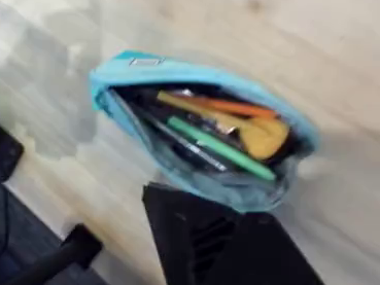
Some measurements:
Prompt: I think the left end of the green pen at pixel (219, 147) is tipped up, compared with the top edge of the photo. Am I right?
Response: Yes

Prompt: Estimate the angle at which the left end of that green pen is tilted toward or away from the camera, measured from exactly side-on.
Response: 3° away from the camera

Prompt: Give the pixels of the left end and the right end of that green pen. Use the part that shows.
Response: (168, 119) and (275, 179)

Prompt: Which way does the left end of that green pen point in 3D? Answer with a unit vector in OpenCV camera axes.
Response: [-0.85, -0.52, 0.11]

